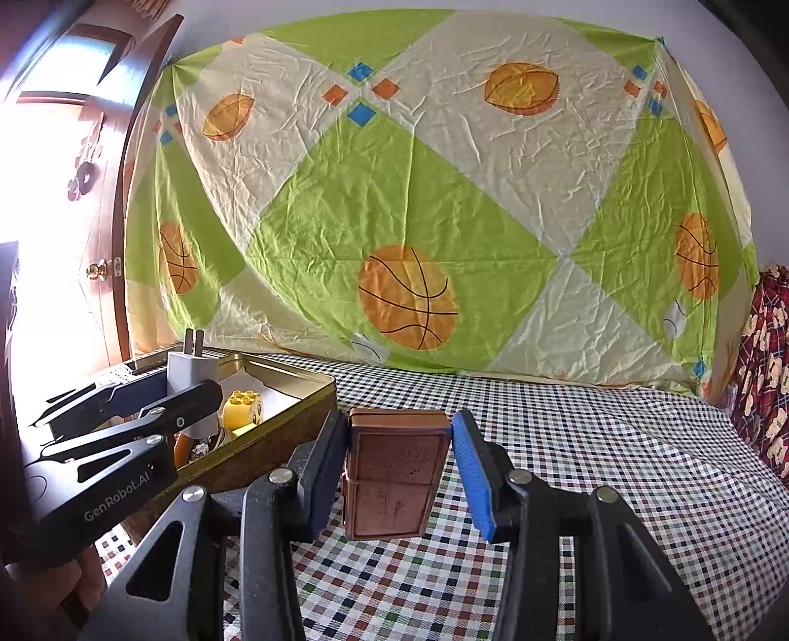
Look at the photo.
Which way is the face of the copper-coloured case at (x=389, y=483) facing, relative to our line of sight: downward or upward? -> downward
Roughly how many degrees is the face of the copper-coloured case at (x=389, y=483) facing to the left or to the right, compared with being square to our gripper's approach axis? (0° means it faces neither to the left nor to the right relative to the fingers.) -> to the right by 8°
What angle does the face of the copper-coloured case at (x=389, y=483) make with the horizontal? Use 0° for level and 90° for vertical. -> 87°
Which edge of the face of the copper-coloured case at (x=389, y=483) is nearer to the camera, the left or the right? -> the left edge
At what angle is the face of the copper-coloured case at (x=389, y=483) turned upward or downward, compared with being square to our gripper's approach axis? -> upward by 2°
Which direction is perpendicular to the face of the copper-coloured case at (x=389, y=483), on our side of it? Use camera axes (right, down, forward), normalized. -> (0.13, 0.16, -0.98)
